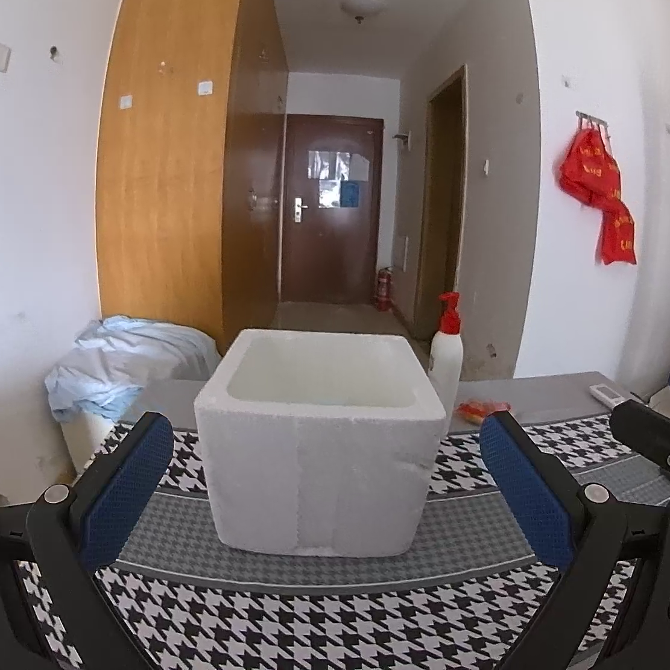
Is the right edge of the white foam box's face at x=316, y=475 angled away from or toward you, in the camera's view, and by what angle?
Toward me by 3°.
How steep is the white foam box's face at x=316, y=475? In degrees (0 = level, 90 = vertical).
89°.
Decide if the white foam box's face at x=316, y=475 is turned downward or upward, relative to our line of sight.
Downward.
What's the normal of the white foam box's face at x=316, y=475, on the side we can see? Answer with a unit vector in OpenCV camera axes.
[0.00, 0.33, -0.94]
